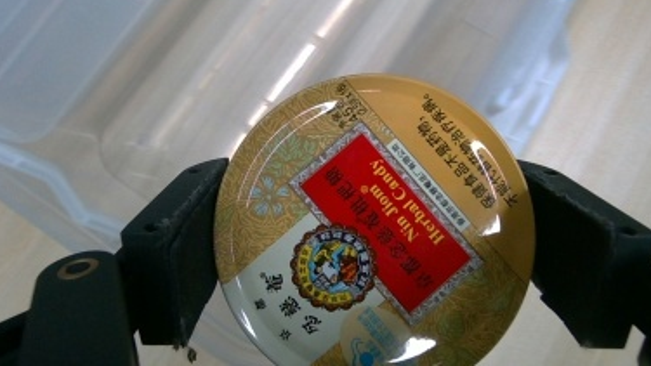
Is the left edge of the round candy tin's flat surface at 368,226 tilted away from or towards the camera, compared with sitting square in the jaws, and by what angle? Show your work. Normal (right, down, forward): [-0.03, 0.01, -1.00]
Line between the fingertips: [1.00, 0.00, -0.02]
Result: 0 degrees
